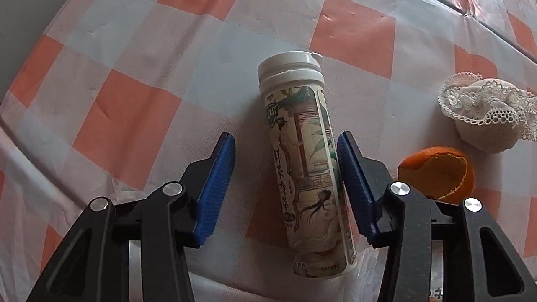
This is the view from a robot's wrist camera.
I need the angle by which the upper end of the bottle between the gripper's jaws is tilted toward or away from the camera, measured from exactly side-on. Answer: 4° away.
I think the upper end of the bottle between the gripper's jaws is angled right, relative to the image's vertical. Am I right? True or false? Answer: False.
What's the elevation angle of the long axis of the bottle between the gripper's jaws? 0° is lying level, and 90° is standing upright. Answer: 1°.
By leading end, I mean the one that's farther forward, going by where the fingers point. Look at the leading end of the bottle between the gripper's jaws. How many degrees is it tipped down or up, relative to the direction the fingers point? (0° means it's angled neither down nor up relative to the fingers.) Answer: 51° up.
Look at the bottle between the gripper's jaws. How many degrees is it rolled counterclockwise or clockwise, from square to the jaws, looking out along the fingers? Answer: 12° counterclockwise.
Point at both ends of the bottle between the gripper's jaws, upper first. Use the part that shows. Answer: (284, 52) and (326, 277)
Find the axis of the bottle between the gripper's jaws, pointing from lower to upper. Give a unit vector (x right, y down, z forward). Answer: (-0.15, -0.98, 0.14)
